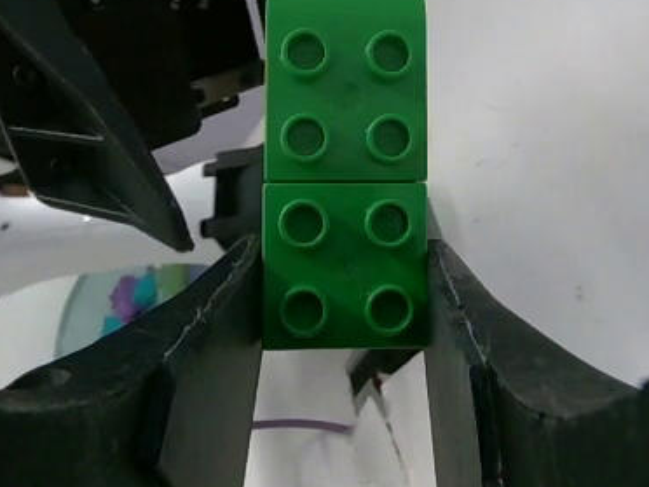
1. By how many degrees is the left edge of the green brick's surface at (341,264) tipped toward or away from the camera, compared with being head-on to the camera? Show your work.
Normal (right, down, forward): (-0.01, 0.11, -0.99)
Result: Toward by 1°
